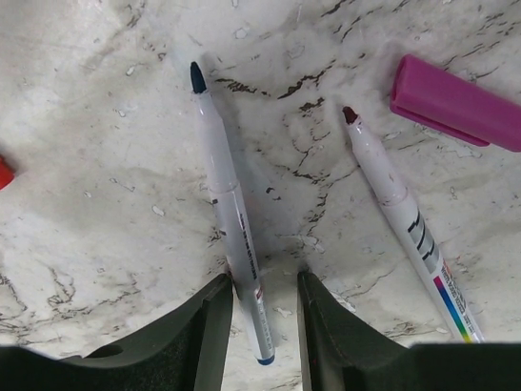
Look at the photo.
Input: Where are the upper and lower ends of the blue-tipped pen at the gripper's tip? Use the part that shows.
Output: (193, 61) and (268, 364)
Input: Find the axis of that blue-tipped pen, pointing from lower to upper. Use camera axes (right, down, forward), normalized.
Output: [-0.15, -0.84, -0.52]
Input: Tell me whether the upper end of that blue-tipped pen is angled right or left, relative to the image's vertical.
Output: left
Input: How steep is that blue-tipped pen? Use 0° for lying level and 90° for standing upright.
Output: 3°
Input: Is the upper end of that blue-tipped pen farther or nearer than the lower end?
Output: nearer
